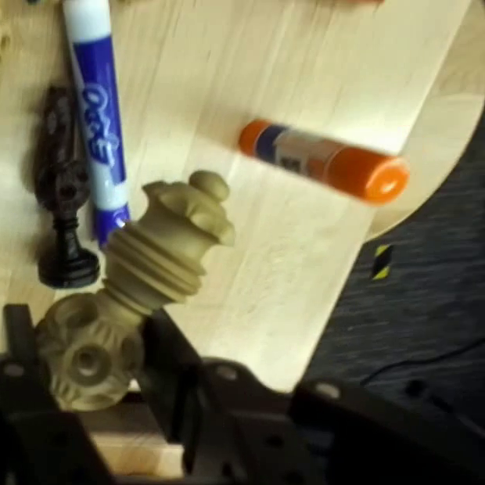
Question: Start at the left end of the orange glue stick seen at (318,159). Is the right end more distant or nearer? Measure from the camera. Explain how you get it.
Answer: Ends: right (403,189); left (242,132)
Axis, left to right (right, down, forward): (0.53, 0.38, -0.75)
Result: Nearer.

